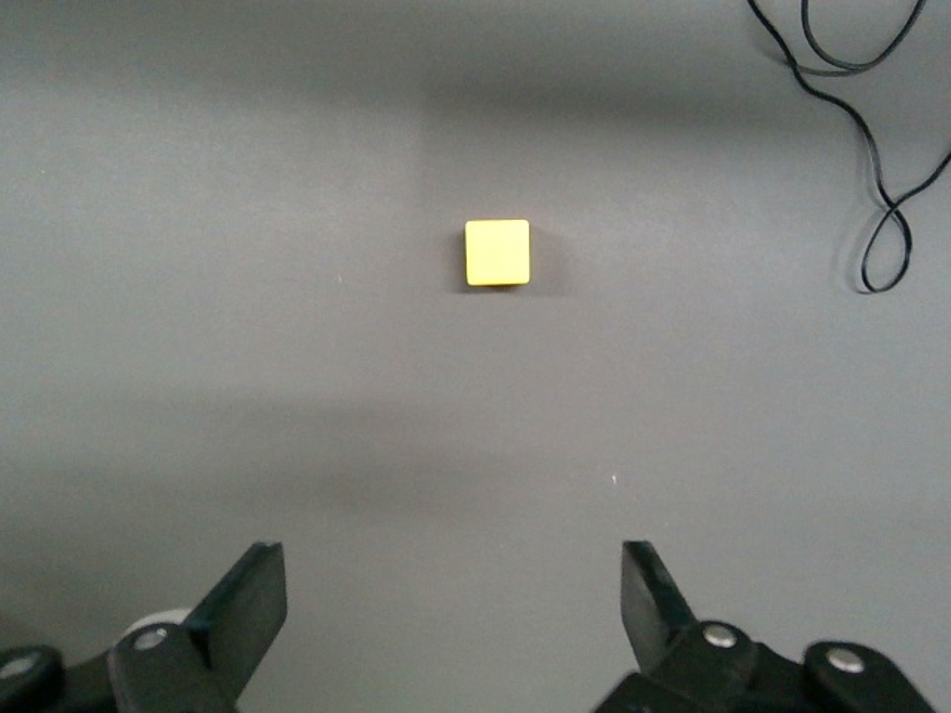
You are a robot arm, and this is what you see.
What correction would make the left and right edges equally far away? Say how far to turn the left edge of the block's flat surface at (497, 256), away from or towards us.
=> turn it away from us by 2 deg
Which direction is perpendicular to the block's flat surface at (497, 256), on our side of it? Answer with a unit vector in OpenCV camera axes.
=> [0.00, 0.13, -0.99]
